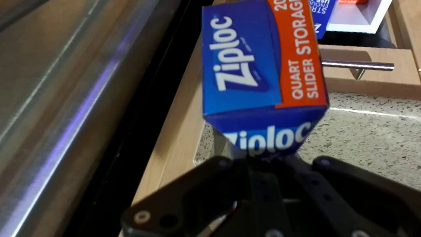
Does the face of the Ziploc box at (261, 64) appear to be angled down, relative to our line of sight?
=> no
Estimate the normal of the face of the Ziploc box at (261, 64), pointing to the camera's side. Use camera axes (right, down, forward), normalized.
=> x=-0.08, y=-0.32, z=-0.94
